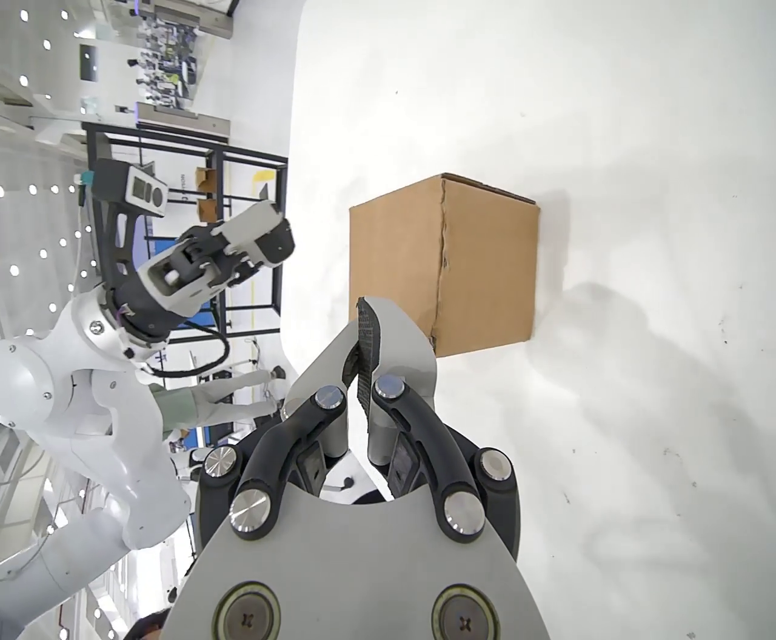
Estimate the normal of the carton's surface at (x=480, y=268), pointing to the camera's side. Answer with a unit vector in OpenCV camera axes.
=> [0.56, 0.17, -0.81]
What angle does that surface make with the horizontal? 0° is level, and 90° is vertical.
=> 86 deg
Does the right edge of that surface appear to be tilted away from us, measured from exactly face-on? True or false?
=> true
